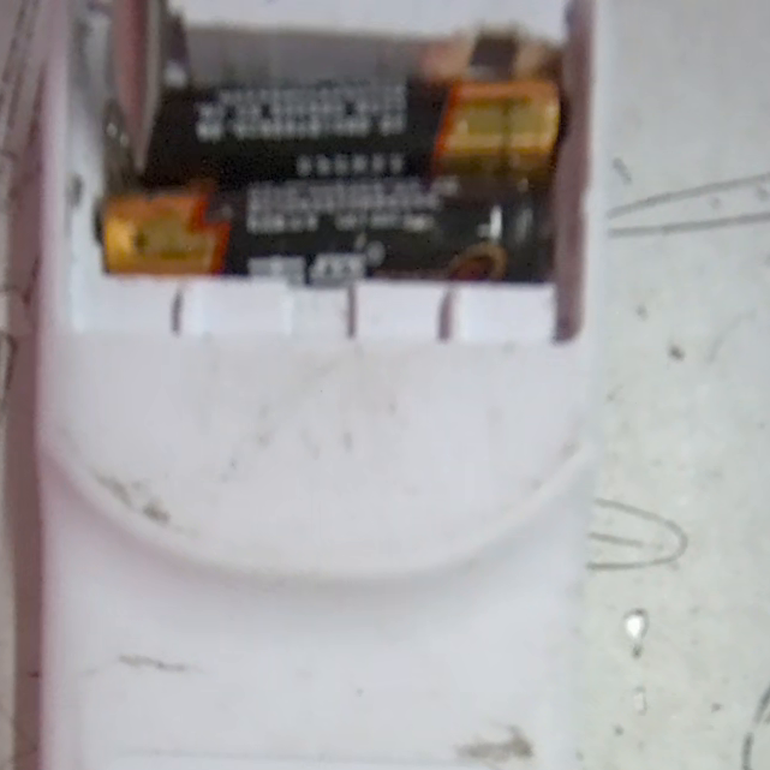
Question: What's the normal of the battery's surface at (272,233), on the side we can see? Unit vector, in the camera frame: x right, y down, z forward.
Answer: [0.06, -0.42, -0.91]

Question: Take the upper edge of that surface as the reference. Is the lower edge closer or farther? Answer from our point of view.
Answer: Closer

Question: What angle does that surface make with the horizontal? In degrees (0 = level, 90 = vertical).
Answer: 6°

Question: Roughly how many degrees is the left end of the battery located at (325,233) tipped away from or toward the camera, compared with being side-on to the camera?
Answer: 0°

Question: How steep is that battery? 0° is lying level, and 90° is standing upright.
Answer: 1°

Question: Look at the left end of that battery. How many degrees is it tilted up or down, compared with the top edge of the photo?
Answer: 1° down

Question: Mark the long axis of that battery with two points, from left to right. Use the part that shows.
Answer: (102,238) and (554,227)

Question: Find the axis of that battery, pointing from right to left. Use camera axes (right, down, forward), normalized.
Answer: [-1.00, 0.00, -0.08]

